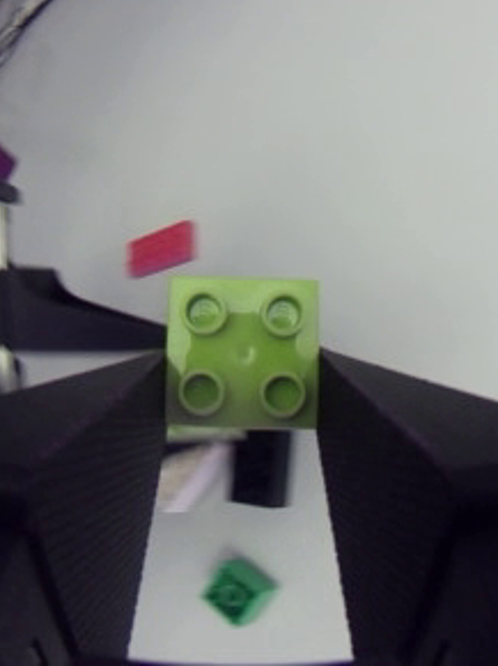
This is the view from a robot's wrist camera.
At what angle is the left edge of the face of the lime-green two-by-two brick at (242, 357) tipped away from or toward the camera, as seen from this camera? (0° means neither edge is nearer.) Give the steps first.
Normal (right, down, forward): (-0.03, -0.01, -1.00)
Result: away from the camera by 3 degrees
